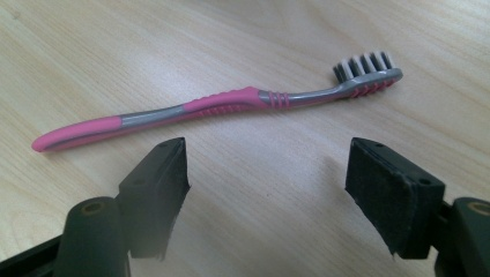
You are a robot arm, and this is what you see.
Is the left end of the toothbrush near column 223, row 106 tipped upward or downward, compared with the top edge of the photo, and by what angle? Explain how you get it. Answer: Ends: left column 29, row 139; right column 402, row 75
Result: Down by 10°
